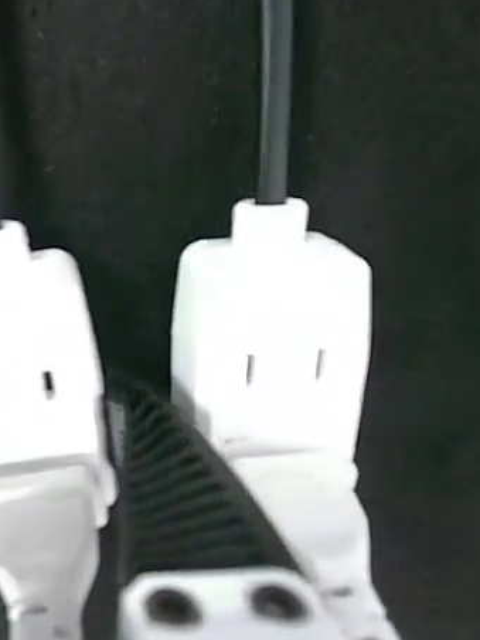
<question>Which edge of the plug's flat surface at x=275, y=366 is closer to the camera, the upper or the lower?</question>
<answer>Upper.</answer>
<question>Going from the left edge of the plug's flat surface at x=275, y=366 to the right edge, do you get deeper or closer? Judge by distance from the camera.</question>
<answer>Deeper.</answer>
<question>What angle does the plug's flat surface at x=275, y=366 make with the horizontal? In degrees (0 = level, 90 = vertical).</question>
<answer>6°.</answer>
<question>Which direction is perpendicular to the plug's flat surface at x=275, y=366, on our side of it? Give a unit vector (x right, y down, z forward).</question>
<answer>[0.20, 0.38, -0.90]</answer>
